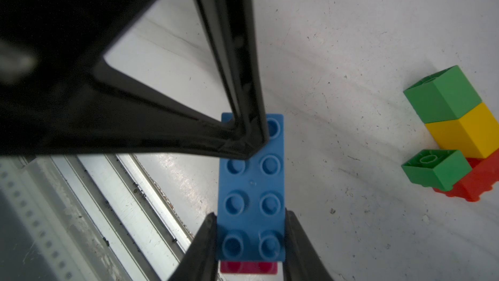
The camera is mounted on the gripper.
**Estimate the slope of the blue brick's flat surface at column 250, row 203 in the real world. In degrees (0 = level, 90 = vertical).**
3°

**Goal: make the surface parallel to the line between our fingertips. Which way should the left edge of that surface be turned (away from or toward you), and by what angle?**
Turn it away from me by 1°

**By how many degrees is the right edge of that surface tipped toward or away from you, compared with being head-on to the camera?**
Away by 1°

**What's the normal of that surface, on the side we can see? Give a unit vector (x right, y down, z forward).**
[0.02, -0.08, -1.00]

